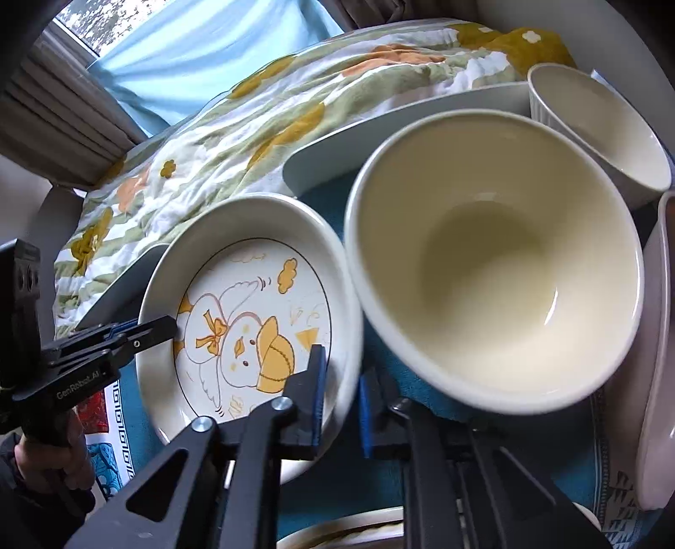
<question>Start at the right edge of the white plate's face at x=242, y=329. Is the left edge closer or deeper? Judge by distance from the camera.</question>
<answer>deeper</answer>
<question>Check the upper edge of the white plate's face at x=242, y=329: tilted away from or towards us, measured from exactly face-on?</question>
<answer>away</answer>
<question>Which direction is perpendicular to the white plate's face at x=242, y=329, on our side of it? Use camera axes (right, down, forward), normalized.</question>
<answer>[-0.33, -0.33, -0.88]</answer>
